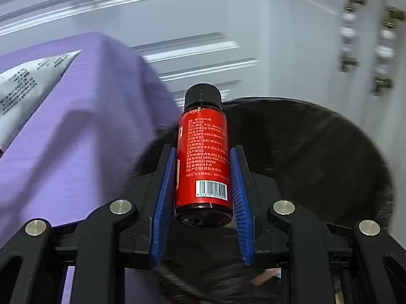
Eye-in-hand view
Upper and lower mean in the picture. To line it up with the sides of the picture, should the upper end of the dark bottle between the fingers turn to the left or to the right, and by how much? turn it right by 1 degree
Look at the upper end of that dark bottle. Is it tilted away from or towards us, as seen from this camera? away
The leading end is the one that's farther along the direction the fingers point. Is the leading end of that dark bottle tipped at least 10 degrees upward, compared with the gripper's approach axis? yes
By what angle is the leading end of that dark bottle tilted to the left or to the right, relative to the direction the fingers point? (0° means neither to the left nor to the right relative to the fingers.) left by 1 degree
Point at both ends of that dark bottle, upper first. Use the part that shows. 201,83 and 204,226
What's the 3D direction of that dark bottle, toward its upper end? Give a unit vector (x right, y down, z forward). x=-0.01, y=-0.84, z=0.54
